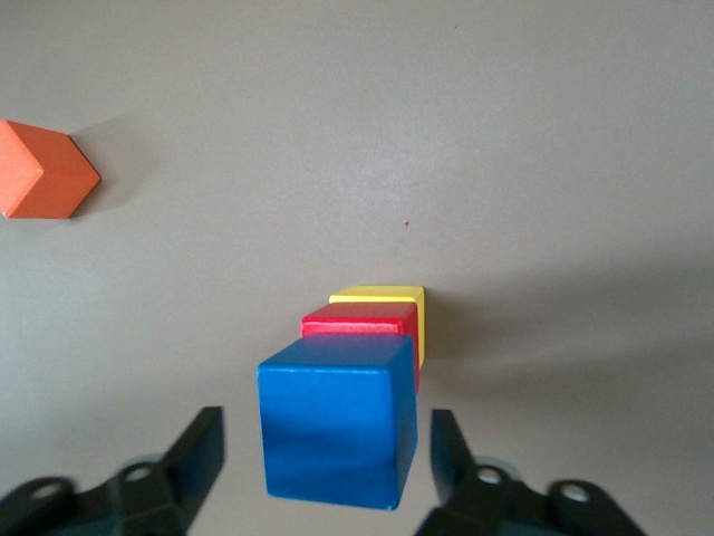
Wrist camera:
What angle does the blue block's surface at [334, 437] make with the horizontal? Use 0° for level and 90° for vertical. 1 degree
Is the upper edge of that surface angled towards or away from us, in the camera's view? towards
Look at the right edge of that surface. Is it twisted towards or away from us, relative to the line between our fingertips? towards
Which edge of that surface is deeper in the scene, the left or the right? left
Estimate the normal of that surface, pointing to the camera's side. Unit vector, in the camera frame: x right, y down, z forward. (-0.26, 0.07, -0.96)
